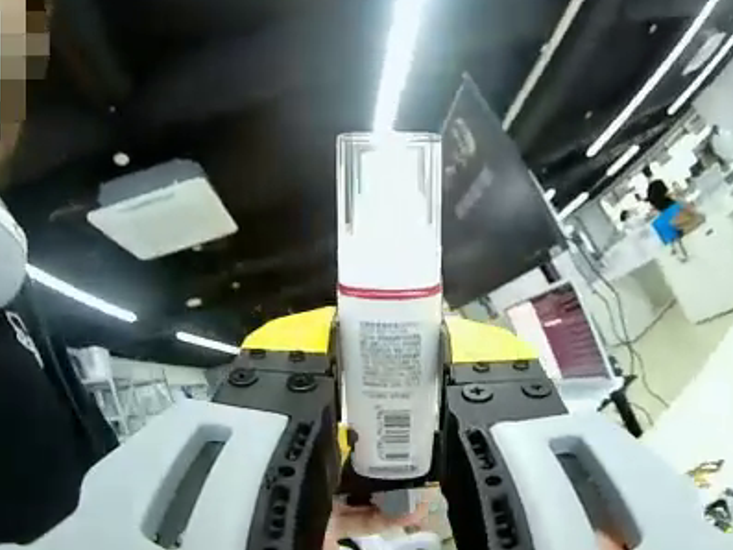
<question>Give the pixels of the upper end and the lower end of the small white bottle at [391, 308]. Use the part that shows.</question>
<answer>[390, 133] and [392, 478]</answer>
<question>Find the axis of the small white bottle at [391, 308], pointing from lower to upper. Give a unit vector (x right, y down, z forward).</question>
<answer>[-0.01, -0.97, -0.26]</answer>
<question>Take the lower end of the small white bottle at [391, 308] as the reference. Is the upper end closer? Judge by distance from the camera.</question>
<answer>Yes</answer>
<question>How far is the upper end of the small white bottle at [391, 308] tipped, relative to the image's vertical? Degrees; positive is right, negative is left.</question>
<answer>0</answer>
